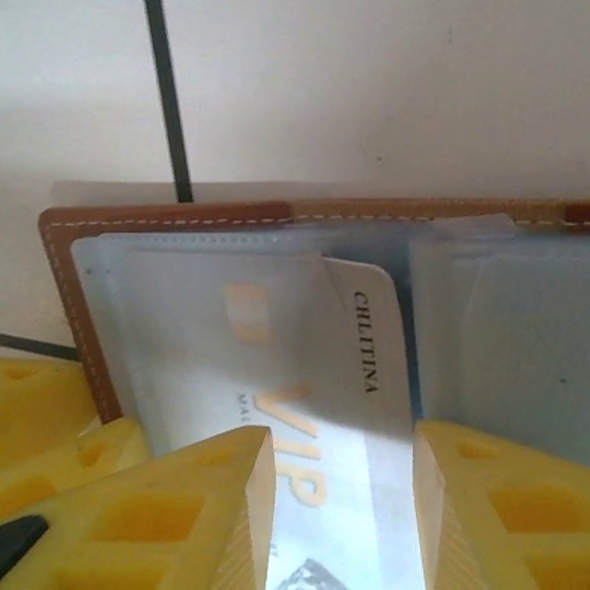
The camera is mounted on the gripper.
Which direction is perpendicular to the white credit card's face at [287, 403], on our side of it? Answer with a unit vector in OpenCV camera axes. x=-0.53, y=0.38, z=-0.76
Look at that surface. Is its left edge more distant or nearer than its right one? more distant
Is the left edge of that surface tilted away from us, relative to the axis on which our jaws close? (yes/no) yes
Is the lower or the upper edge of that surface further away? lower
